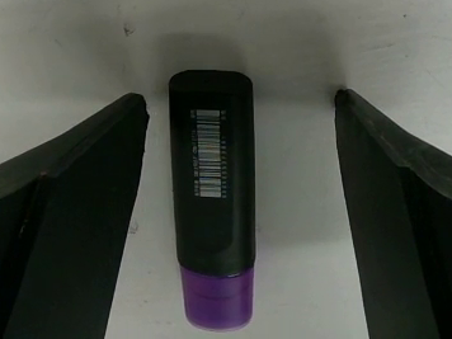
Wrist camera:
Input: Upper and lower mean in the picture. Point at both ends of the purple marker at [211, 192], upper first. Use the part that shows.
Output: [205, 70] and [218, 331]
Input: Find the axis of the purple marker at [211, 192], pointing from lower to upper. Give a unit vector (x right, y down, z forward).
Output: [-0.03, -0.80, -0.60]
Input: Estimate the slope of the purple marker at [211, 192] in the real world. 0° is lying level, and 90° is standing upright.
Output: 8 deg
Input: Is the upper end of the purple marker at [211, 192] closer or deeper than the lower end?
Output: closer
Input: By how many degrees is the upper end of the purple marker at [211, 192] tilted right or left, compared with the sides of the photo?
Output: 3 deg left
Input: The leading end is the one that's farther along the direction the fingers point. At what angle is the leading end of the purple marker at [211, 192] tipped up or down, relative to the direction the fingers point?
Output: 62 deg up
